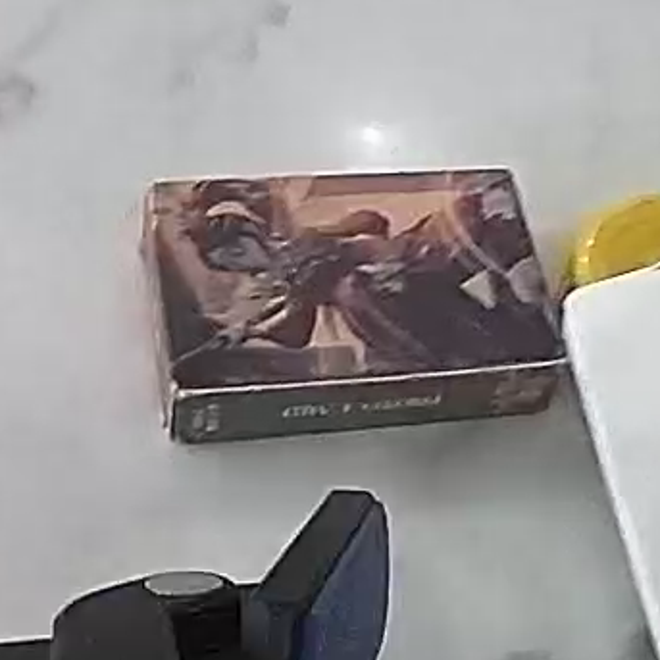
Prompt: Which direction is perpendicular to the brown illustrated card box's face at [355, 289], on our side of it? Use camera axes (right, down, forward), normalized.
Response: x=0.12, y=-0.57, z=-0.81

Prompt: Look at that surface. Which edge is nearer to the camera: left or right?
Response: left

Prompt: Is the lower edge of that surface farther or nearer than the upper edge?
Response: nearer

